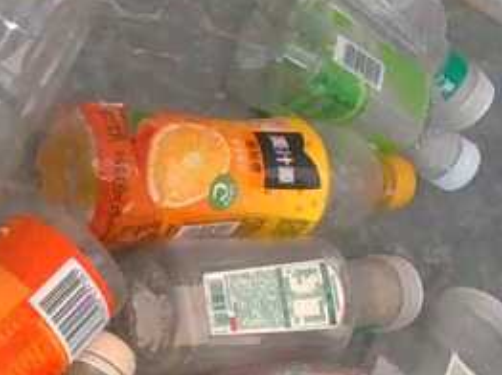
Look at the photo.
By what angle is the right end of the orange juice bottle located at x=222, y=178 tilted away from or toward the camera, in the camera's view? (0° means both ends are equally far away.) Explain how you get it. Ends: right x=414, y=185; left x=36, y=172
Axis, left to right (right, down, forward): [0.77, 0.02, 0.63]
Result: Away by 40°.
